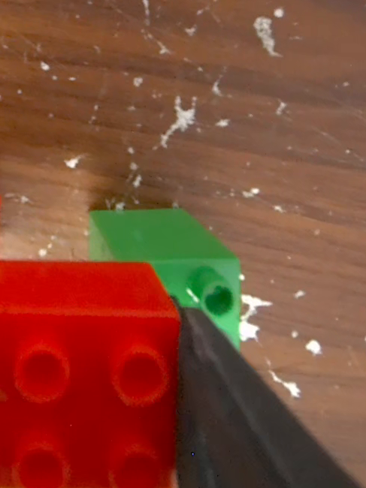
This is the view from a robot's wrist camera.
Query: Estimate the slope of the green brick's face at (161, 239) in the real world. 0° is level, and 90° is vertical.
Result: 88 degrees
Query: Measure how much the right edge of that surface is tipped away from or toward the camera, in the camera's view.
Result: 5 degrees away from the camera
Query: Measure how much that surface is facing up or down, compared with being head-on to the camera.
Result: 68 degrees up
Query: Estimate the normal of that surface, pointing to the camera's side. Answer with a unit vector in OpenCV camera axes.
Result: [0.04, -0.92, -0.39]
